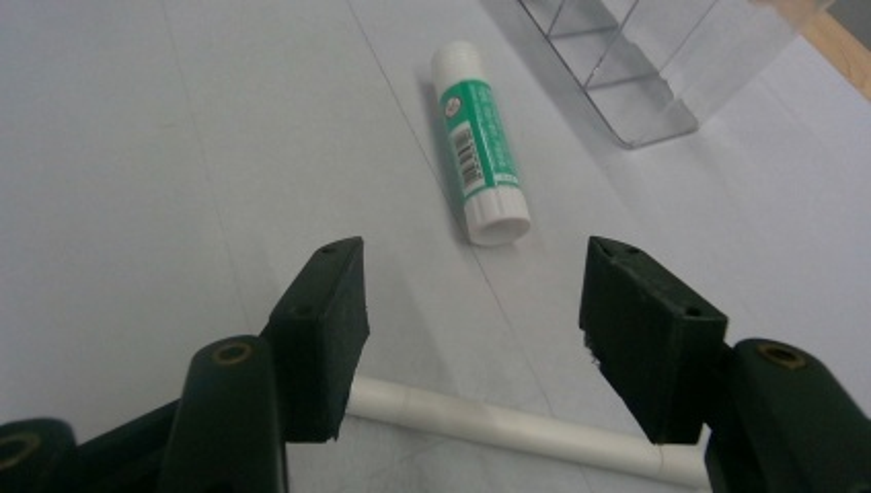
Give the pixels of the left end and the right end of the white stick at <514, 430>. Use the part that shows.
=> <351, 394> and <709, 472>
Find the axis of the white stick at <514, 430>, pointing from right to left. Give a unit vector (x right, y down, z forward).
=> (-0.97, -0.25, -0.09)
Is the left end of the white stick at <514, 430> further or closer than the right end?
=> closer
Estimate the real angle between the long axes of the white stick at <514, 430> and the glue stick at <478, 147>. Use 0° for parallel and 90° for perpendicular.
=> 69°
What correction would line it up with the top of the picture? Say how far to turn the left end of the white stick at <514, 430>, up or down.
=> turn it 12° down
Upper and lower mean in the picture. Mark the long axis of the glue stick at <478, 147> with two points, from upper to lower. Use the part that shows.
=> <449, 43> and <505, 243>
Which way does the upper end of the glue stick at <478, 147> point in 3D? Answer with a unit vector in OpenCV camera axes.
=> (-0.19, -0.89, 0.41)
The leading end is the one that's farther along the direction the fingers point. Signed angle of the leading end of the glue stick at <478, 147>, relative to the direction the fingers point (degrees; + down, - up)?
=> -47
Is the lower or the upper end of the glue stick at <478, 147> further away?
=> upper
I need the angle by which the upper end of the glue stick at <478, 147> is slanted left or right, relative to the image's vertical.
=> 16° left
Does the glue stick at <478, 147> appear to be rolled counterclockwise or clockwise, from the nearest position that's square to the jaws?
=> counterclockwise
